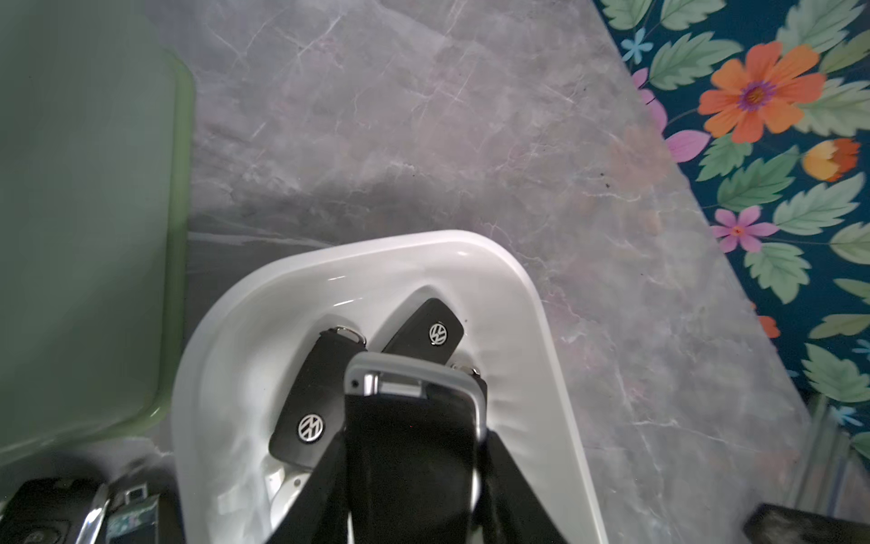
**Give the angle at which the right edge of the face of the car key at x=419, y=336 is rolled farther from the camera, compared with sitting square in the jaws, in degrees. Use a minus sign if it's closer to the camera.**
23

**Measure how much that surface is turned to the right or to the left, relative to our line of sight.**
23 deg to the right

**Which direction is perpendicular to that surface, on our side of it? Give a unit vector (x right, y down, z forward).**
[0.43, -0.20, -0.88]

